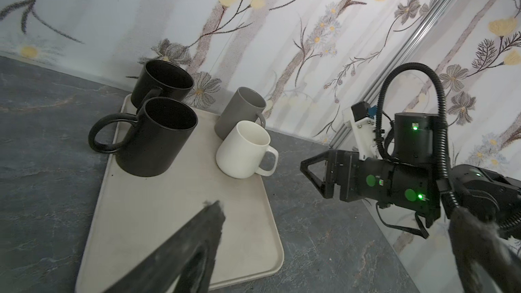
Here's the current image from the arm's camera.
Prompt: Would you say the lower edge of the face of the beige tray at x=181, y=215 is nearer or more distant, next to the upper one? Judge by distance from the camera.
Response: nearer

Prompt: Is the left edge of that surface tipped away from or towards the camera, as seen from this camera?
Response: towards the camera

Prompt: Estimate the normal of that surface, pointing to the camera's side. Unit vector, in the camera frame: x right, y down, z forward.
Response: (0.50, -0.70, -0.51)

